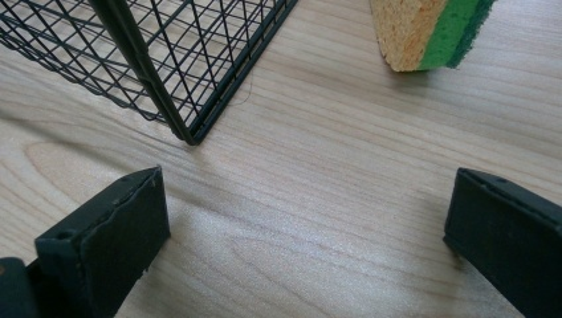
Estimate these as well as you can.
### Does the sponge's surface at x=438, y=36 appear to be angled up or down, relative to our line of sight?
Down

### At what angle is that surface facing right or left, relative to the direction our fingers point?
3° left

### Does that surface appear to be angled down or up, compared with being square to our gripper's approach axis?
Down

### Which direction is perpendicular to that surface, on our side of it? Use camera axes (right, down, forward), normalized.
x=-0.04, y=0.77, z=-0.64

